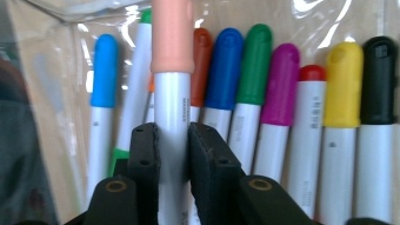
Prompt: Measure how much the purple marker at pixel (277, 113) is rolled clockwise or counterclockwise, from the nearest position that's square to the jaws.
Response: 7 degrees CW

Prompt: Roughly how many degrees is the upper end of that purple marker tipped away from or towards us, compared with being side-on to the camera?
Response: 0 degrees

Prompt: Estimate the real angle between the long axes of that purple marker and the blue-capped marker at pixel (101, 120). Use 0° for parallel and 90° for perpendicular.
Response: 2 degrees

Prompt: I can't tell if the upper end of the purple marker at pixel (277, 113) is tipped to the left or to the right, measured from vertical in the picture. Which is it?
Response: Right

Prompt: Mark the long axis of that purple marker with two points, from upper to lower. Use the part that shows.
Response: (288, 44) and (266, 178)

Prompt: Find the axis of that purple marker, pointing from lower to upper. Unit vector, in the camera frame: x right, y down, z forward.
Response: (0.13, -0.99, -0.03)

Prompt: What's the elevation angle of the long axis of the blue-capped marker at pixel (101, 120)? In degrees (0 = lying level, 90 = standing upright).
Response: 1 degree

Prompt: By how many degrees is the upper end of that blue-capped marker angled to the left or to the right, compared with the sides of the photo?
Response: 5 degrees right

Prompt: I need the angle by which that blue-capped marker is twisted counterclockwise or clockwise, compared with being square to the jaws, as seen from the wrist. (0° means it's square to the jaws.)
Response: 6 degrees CW

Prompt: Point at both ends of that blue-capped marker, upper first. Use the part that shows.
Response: (108, 34) and (94, 206)

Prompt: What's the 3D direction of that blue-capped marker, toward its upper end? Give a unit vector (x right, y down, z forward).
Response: (0.12, -0.99, -0.06)

